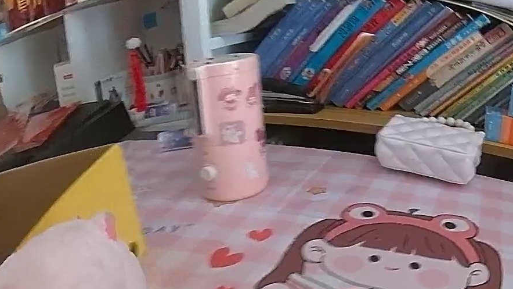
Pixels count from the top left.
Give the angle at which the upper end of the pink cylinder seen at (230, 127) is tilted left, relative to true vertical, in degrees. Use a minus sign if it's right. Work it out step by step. Ends: upper (228, 54); lower (234, 201)
Axis, lower to upper (right, down, forward): [-0.04, -0.95, -0.29]
Up: [-0.10, -0.94, -0.32]
Result: -4
